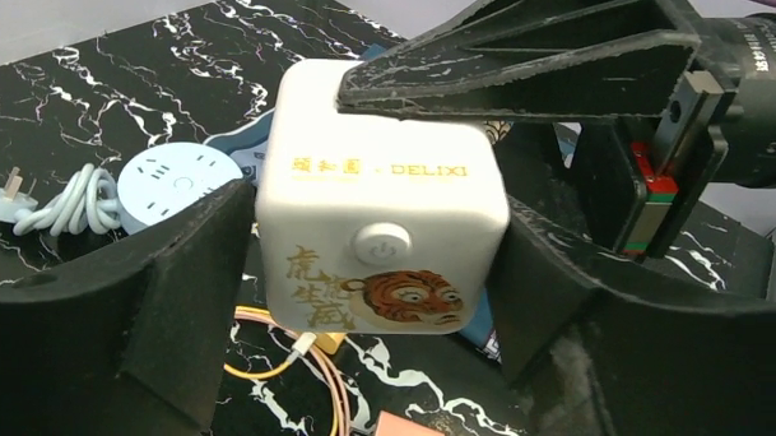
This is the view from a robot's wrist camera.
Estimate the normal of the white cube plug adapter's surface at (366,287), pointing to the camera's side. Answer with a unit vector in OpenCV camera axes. [0.03, 0.74, -0.67]
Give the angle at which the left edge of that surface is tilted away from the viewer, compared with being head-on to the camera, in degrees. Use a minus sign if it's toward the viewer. 0
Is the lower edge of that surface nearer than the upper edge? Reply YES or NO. NO
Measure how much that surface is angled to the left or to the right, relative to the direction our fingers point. to the right by 1 deg
